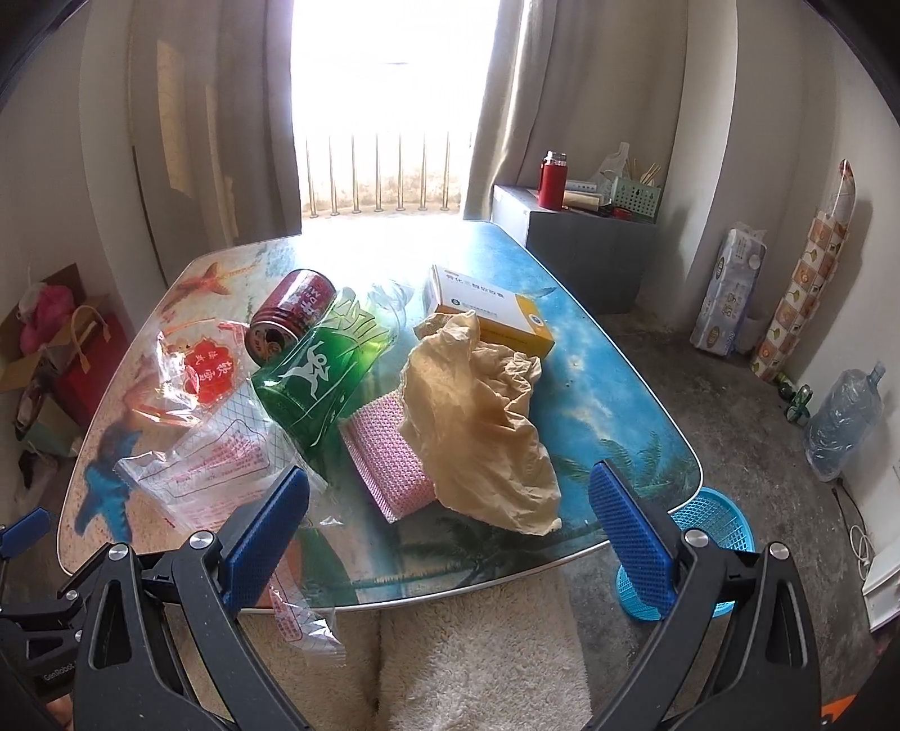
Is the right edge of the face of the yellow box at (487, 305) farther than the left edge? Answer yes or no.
Yes
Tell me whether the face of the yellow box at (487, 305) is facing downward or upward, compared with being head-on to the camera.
Upward
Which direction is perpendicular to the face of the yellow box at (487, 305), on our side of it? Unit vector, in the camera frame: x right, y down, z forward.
[0.41, -0.70, -0.59]
